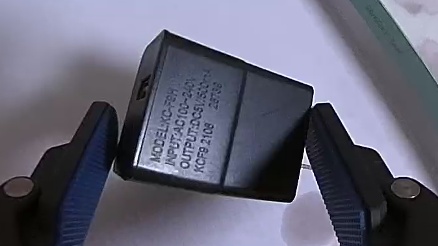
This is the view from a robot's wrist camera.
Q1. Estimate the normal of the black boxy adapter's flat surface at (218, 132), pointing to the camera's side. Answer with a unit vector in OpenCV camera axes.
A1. [0.38, -0.02, -0.93]

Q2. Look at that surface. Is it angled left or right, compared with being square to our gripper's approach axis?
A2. right

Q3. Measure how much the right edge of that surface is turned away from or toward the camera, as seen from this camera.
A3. away by 22°

